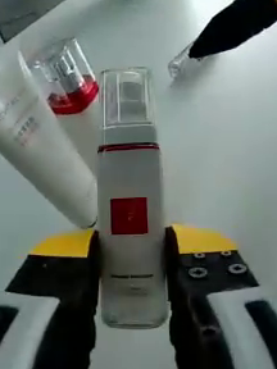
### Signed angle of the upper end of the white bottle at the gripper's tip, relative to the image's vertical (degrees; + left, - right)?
1

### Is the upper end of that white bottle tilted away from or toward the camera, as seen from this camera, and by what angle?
3 degrees away

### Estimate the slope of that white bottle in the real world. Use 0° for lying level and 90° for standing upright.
30 degrees

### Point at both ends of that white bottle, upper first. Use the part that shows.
(127, 68) and (134, 328)

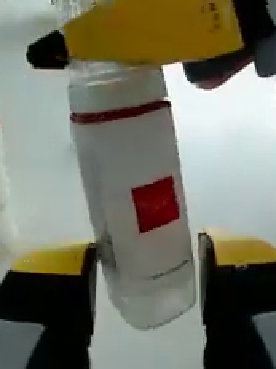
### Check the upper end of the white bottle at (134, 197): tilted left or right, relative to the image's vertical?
Left

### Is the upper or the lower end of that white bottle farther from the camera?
Lower

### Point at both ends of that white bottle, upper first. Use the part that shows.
(108, 67) and (163, 325)

